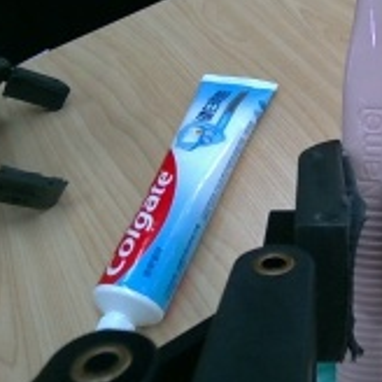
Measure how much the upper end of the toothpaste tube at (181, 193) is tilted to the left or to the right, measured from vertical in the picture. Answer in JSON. {"direction": "right", "degrees": 25}
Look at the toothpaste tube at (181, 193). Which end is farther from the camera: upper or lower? the upper end
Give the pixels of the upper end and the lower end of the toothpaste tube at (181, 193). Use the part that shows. (241, 66) and (115, 333)
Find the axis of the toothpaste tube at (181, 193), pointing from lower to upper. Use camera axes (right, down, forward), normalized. [0.33, -0.75, 0.57]
